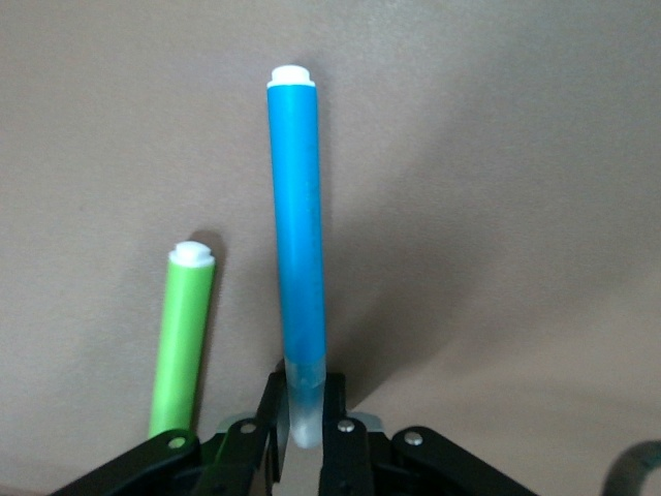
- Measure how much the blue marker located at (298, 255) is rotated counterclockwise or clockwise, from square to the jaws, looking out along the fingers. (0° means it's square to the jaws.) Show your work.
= Ends: lower (309, 447); upper (288, 65)
Axis, upper to lower (right, down, forward): (0.03, 0.96, 0.26)
Fingers: (0.00, -0.11, 0.99)
Result: 1 deg counterclockwise
